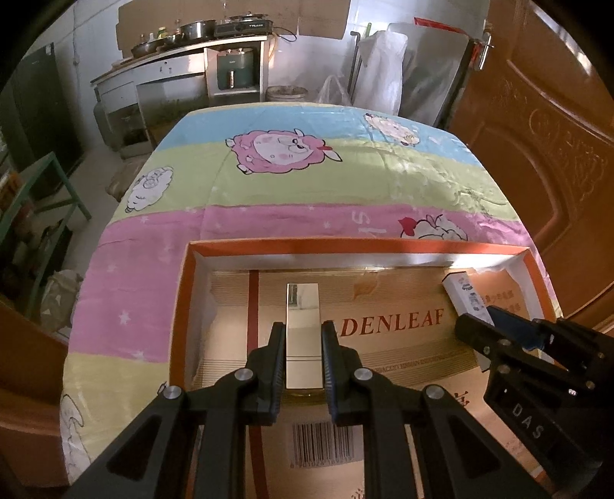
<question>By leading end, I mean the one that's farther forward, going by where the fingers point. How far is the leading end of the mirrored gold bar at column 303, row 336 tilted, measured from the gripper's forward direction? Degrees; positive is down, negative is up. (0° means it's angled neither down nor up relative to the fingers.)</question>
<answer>-39</answer>
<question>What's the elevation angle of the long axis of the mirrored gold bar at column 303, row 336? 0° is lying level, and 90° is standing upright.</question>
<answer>4°</answer>
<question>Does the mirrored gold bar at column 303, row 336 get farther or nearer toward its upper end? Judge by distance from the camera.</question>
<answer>farther</answer>
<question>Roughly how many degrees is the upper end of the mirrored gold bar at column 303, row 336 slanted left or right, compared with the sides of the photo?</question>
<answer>left by 2°</answer>
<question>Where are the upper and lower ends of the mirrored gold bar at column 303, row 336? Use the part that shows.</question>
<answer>column 301, row 282 and column 304, row 389</answer>
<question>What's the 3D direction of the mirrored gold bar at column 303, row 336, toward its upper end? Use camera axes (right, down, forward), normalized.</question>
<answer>(-0.04, -0.76, 0.65)</answer>
